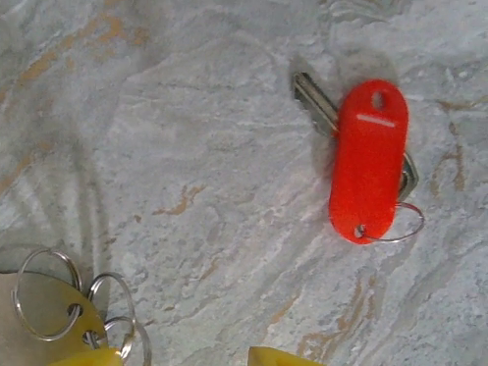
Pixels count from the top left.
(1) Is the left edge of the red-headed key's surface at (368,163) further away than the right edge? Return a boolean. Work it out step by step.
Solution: Normal (right, down, forward): [0.33, -0.06, -0.94]
Result: false
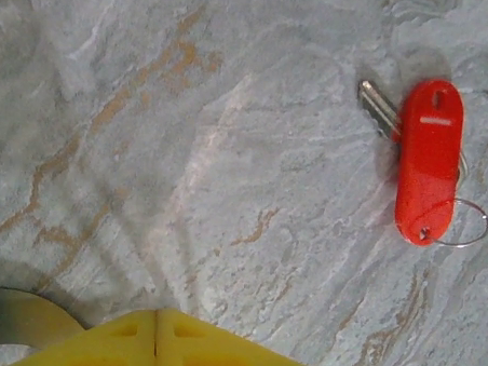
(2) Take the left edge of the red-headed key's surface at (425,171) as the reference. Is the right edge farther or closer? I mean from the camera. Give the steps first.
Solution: Normal (right, down, forward): [0.49, 0.10, -0.86]
Result: farther
